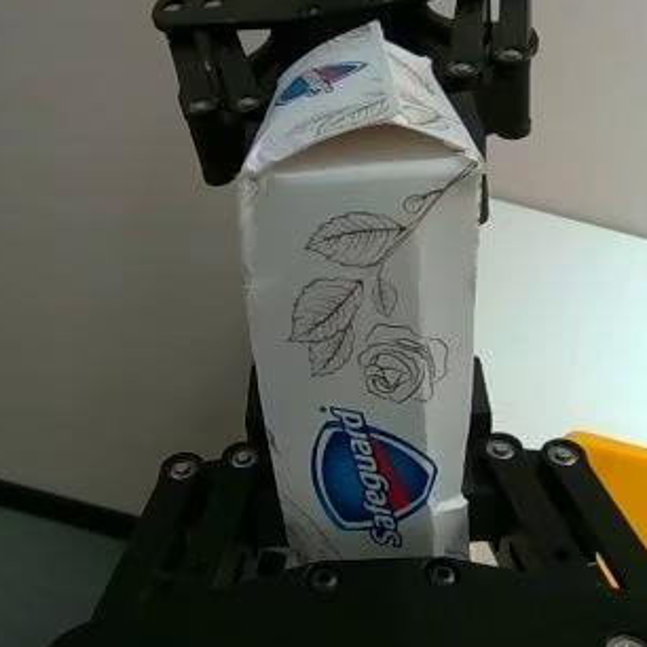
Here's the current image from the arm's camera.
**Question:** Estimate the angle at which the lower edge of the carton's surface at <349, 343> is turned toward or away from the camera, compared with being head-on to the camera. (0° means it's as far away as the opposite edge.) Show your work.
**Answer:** Normal (right, down, forward): (-0.15, 0.48, -0.86)
Result: away by 30 degrees

